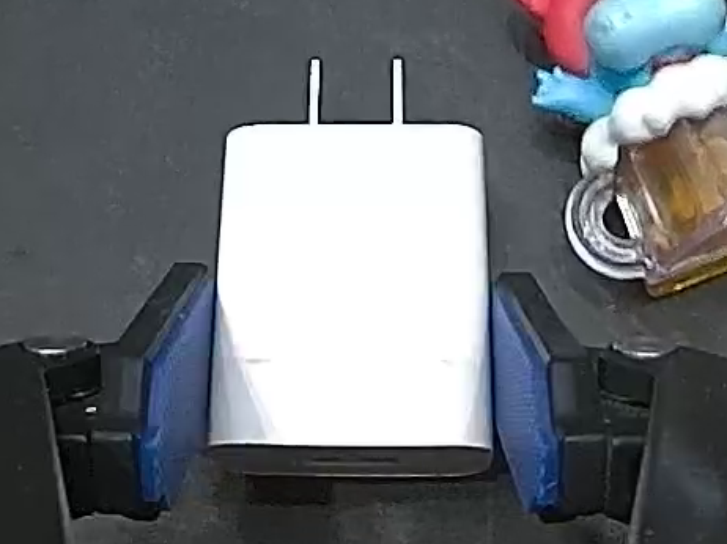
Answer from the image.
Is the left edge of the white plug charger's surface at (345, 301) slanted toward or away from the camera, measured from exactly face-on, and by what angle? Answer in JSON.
{"direction": "away", "degrees": 5}
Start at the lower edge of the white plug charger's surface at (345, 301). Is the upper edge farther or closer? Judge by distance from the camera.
Farther.
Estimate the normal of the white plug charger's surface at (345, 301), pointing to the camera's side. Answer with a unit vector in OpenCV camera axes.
[-0.07, -0.38, -0.92]
